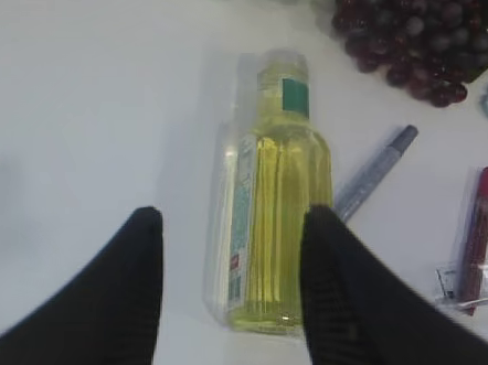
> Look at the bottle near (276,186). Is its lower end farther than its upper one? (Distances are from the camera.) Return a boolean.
False
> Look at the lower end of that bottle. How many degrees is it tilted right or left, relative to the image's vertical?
7° left
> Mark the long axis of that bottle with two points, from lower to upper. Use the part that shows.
(259,332) and (292,51)
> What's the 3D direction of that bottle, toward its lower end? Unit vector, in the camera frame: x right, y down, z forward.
x=-0.14, y=0.90, z=-0.42
